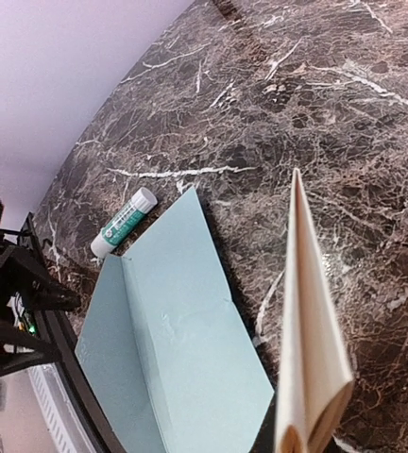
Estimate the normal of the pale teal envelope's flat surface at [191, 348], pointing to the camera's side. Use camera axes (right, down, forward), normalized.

[-0.64, -0.41, -0.65]

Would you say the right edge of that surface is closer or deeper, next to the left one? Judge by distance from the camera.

Closer.

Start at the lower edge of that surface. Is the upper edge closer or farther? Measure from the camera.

Farther.

